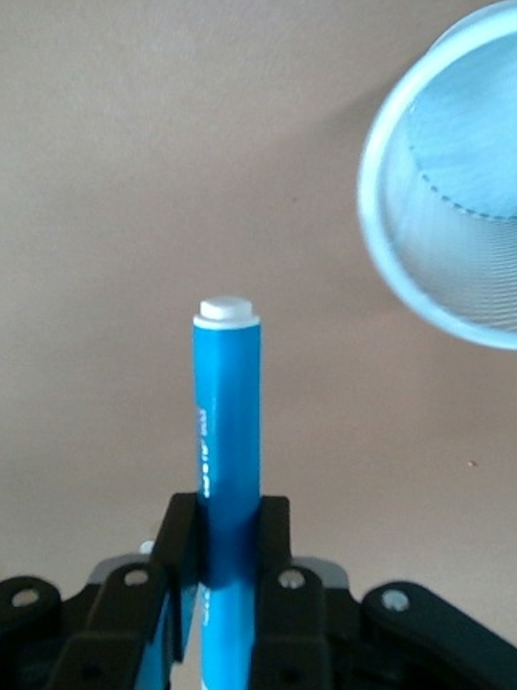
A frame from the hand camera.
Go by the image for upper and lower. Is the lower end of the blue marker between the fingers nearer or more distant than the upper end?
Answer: more distant
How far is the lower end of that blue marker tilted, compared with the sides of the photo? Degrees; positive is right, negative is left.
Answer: -1
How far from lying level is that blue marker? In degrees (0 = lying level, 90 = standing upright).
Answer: 19°
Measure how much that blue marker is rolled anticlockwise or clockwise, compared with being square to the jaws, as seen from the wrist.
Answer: 2° clockwise
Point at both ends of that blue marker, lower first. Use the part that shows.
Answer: (226, 689) and (231, 298)
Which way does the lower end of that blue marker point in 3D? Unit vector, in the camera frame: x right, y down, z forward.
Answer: x=-0.02, y=0.97, z=0.23
